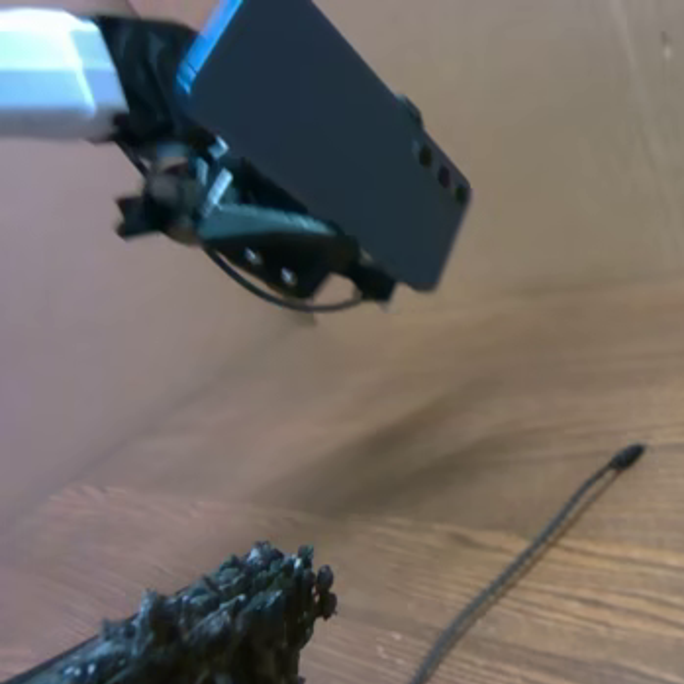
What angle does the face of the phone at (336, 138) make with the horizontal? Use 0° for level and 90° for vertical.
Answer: 78 degrees
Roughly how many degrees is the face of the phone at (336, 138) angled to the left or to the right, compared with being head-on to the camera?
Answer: right by 41 degrees
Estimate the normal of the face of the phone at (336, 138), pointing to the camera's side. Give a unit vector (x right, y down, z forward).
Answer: (0.66, 0.10, -0.75)
